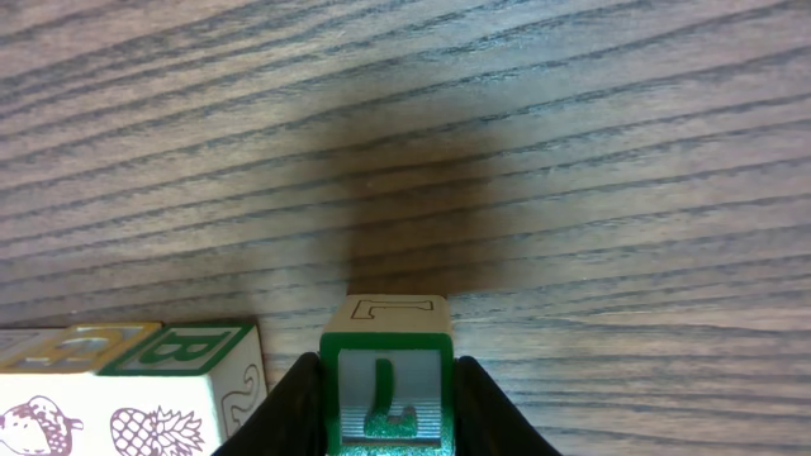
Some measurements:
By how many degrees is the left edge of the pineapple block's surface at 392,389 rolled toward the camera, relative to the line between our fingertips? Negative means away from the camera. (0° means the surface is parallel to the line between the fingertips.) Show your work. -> Normal (right, down, forward): x=0.00, y=-0.02, z=-1.00
Line between the fingertips: x=1.00, y=0.01, z=0.00
Result: 0
